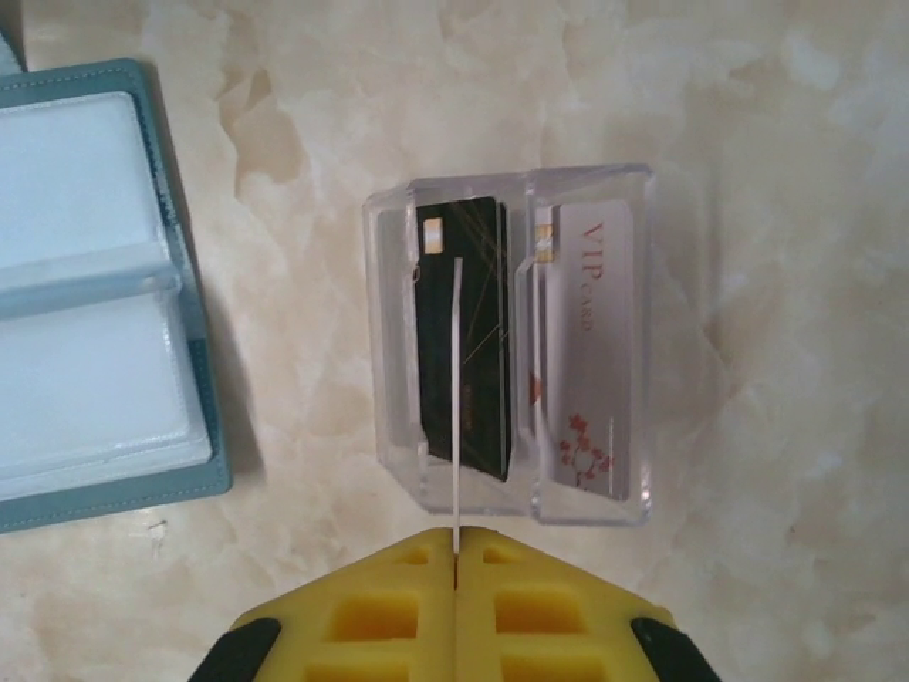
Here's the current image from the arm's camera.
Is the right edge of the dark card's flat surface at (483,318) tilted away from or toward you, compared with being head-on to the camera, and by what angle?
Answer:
39 degrees toward
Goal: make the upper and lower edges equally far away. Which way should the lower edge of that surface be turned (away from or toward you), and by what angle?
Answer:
turn it 7 degrees toward me
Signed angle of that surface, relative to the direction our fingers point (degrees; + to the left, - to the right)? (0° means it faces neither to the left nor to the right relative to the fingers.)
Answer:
44
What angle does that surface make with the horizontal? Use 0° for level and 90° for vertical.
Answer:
45 degrees
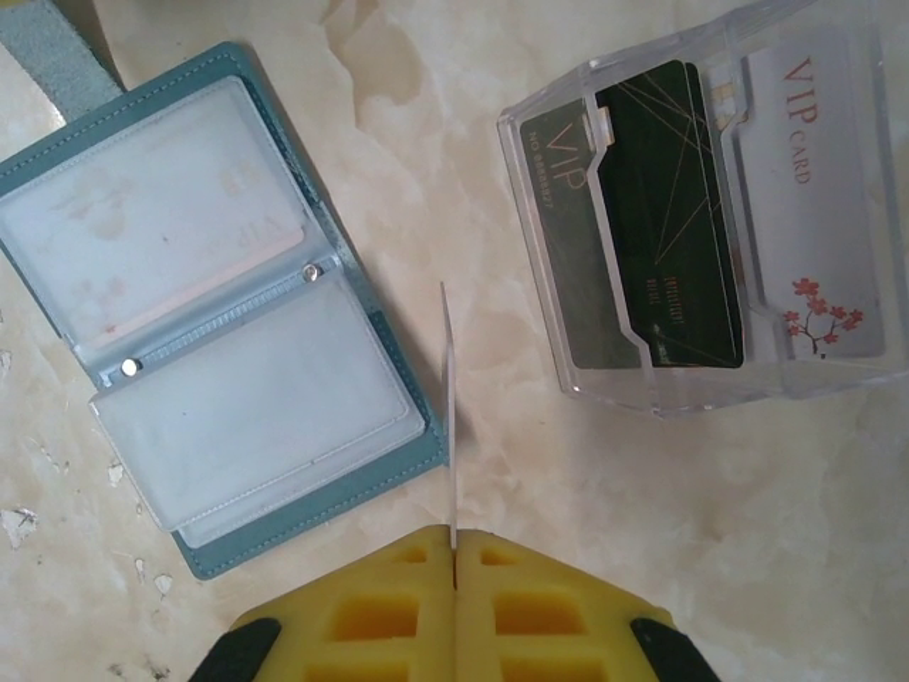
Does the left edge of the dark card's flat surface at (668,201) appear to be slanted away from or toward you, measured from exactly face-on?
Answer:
away
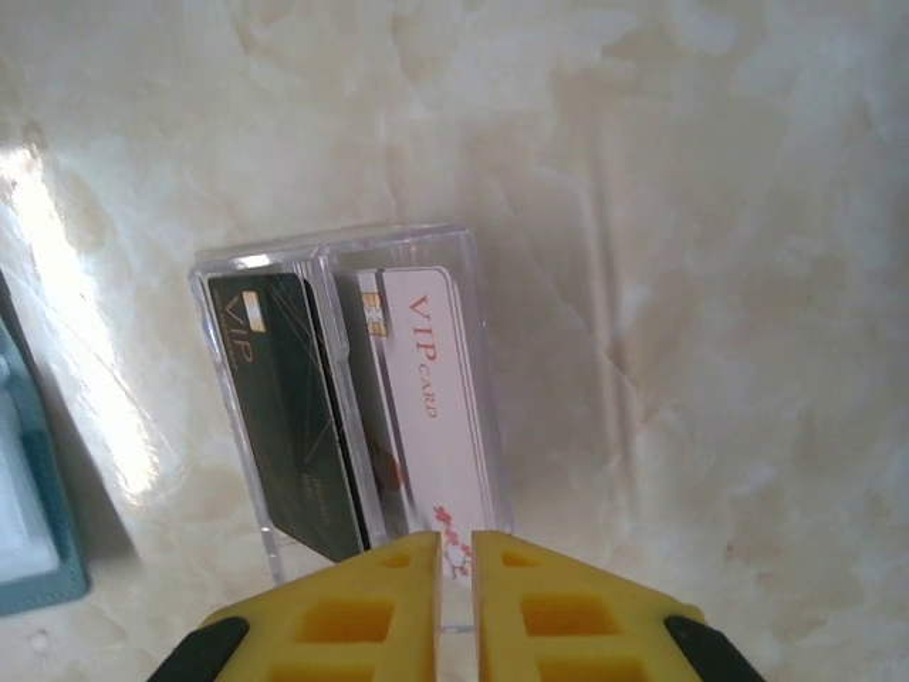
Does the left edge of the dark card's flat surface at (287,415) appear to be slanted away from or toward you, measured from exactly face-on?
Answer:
away
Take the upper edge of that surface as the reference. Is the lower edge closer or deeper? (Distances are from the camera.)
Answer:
deeper
